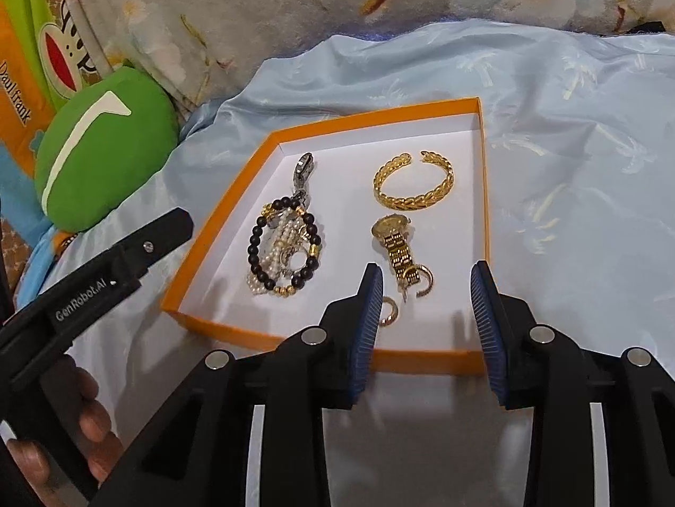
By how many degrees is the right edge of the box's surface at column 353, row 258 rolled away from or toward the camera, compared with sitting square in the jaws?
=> 12 deg toward the camera
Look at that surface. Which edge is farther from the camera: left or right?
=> The left edge
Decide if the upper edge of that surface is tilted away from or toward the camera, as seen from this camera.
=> Away from the camera
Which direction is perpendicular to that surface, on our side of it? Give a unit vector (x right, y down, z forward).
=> x=-0.38, y=-0.59, z=-0.71
